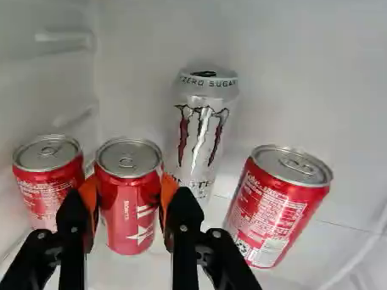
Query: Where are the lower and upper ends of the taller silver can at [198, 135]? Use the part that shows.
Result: [186, 200] and [211, 65]
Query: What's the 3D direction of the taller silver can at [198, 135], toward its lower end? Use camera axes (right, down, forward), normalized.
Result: (-0.15, 0.88, 0.44)
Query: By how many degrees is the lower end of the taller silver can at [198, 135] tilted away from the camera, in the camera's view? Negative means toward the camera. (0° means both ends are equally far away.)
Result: 26
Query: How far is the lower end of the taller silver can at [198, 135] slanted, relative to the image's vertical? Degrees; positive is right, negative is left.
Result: -10
